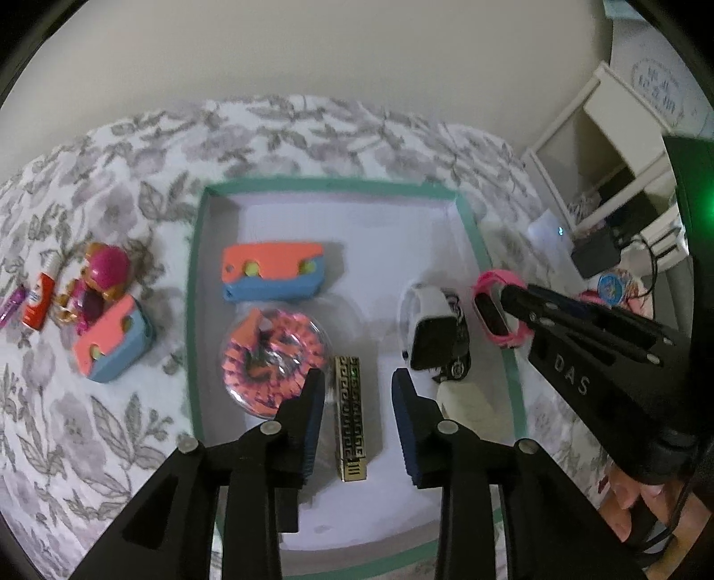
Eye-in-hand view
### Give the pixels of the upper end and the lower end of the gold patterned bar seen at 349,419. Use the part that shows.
346,355 and 353,481

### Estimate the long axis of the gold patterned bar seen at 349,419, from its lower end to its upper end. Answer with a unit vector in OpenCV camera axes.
(-0.05, -0.93, 0.37)

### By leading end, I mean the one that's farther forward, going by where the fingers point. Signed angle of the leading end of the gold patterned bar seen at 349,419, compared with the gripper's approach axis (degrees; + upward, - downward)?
56

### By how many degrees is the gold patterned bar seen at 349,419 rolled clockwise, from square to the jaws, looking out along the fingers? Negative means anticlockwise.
-4

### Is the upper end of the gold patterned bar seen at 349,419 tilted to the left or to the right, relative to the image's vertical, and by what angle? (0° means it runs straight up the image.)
to the left by 3°

